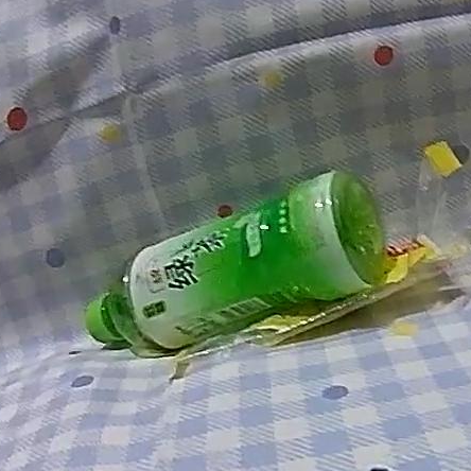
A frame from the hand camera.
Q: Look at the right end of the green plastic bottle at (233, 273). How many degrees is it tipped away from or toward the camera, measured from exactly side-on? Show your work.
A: Ends: right (382, 220); left (88, 331)
Axis, left to right (right, down, forward): x=0.81, y=-0.30, z=-0.50
Result: Toward by 33°
